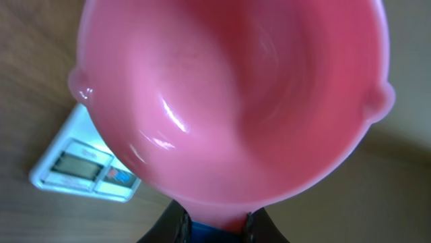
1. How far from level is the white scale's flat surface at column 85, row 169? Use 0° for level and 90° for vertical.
6°
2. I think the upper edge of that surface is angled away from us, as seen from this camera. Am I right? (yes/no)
no
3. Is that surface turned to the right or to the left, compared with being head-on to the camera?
right
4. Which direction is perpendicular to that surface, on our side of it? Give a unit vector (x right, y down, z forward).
(0.82, 0.31, -0.48)
